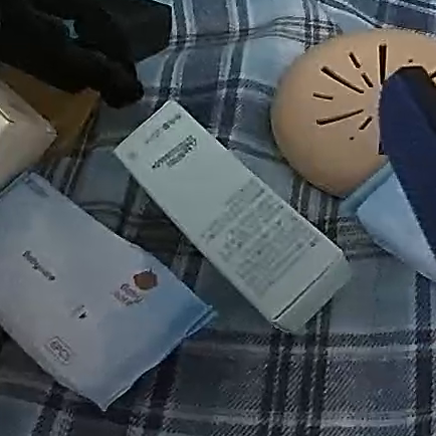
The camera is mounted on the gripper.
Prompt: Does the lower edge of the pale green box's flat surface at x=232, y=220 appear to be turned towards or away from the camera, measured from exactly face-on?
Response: towards the camera

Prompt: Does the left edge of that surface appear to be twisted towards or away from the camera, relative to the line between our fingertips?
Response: away from the camera

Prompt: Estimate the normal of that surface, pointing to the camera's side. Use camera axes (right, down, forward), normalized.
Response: x=-0.26, y=-0.34, z=-0.90

